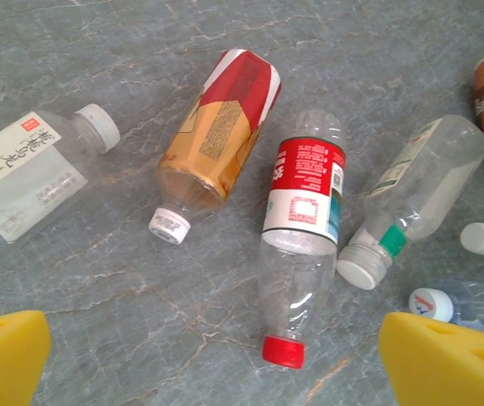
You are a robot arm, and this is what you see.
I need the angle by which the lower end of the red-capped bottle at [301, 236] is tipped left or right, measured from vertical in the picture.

Left by 8°.

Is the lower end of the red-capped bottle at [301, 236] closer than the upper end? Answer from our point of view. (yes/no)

Yes.

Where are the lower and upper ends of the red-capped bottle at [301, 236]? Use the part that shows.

[283, 366] and [318, 111]

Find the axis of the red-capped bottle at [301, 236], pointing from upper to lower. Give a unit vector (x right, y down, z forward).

[-0.18, 0.94, -0.29]

